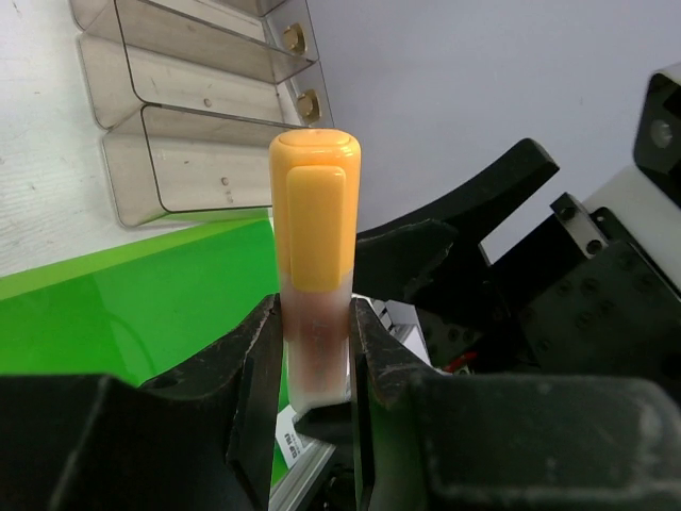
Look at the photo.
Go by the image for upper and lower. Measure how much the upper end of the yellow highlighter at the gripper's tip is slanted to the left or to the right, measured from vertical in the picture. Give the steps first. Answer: Ends: upper (313, 129); lower (316, 410)
Result: 1° left.
